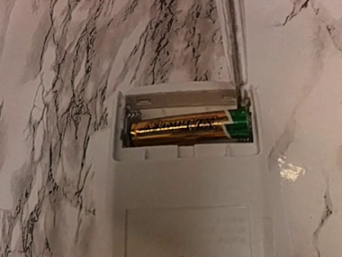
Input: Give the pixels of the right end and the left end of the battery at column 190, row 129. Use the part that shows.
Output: column 251, row 126 and column 129, row 134
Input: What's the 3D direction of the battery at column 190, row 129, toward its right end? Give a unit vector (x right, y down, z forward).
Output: [0.97, -0.08, -0.24]
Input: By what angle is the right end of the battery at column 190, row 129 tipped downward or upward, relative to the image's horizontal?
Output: 4 degrees up
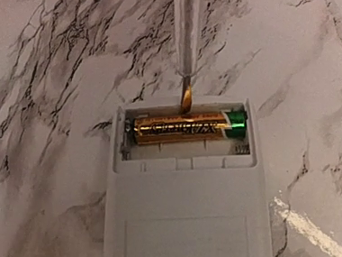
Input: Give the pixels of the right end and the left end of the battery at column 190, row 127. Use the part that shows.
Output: column 247, row 125 and column 133, row 132
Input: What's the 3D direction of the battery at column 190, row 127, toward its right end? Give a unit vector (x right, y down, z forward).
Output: [1.00, -0.08, -0.06]
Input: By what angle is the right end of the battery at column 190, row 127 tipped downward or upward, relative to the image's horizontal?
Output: 4 degrees up
